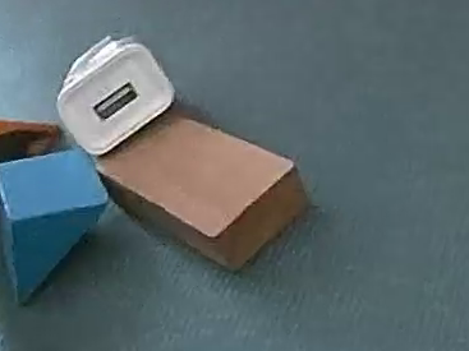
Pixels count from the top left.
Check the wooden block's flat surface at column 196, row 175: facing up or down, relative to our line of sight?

up

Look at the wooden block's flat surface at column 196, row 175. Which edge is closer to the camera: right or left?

right

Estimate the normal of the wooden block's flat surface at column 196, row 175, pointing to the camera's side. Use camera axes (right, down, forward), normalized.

[-0.34, -0.72, -0.61]

